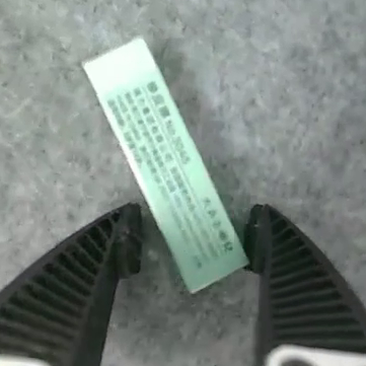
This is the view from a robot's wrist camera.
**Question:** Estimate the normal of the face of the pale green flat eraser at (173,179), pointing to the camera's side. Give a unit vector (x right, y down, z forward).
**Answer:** [0.11, 0.09, -0.99]

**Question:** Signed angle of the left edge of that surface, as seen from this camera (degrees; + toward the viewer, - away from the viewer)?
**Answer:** 5

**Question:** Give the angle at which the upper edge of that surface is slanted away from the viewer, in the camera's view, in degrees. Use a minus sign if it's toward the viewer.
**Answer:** -5

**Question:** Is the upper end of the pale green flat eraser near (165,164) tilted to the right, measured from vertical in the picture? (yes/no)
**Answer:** no

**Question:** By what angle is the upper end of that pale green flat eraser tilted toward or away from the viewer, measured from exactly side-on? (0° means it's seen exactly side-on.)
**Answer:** toward the viewer by 5°

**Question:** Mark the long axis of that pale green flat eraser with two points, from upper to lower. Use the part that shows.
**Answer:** (109,50) and (221,279)

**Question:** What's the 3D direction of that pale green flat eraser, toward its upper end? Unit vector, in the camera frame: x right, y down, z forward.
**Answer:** [-0.43, -0.89, -0.13]

